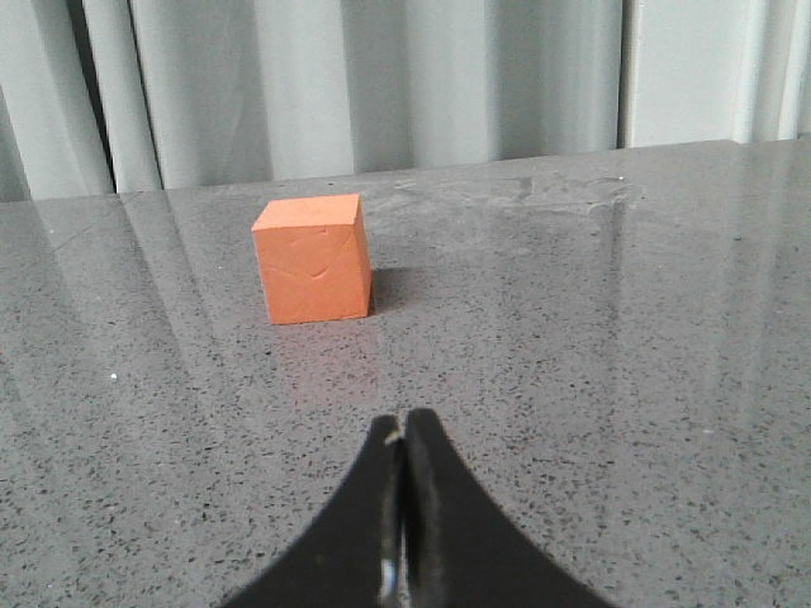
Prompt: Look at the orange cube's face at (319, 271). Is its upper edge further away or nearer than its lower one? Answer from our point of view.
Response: nearer

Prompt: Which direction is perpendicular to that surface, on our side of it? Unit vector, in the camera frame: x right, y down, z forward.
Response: x=0.02, y=0.43, z=-0.90

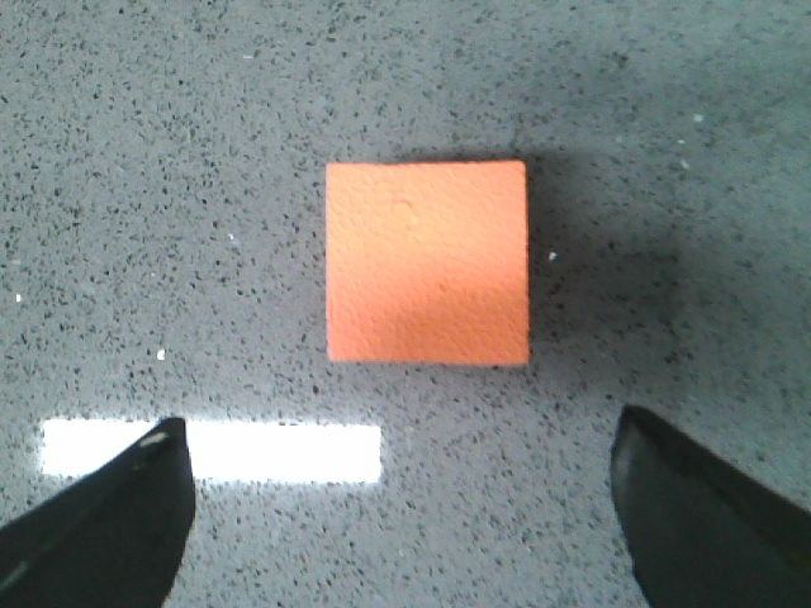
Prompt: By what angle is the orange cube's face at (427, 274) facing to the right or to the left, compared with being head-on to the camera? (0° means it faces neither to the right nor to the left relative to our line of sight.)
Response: 0 deg

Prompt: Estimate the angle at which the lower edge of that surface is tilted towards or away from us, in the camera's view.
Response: towards by 4 deg

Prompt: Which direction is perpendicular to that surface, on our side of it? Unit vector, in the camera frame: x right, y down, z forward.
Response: x=-0.03, y=-0.02, z=-1.00

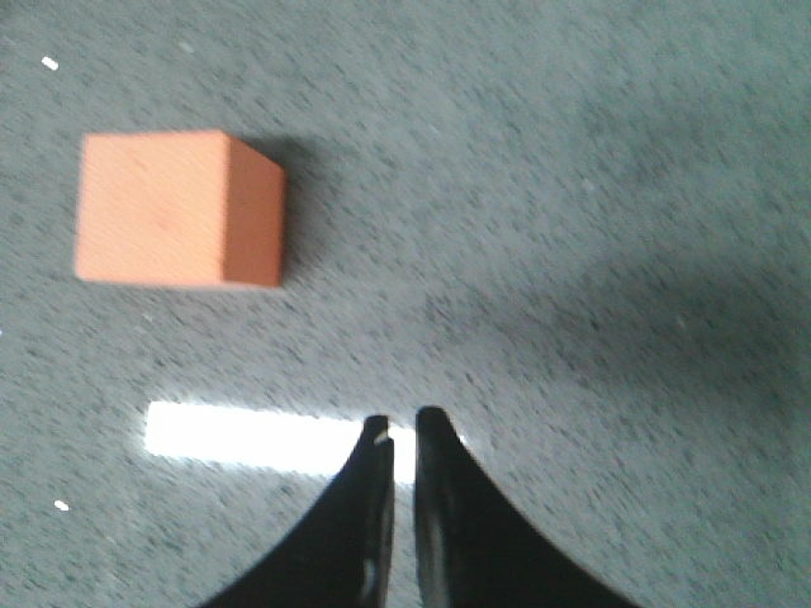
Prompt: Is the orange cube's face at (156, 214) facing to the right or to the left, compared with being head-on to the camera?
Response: left

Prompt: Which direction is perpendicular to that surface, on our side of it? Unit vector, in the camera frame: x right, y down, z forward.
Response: x=-0.15, y=-0.05, z=-0.99

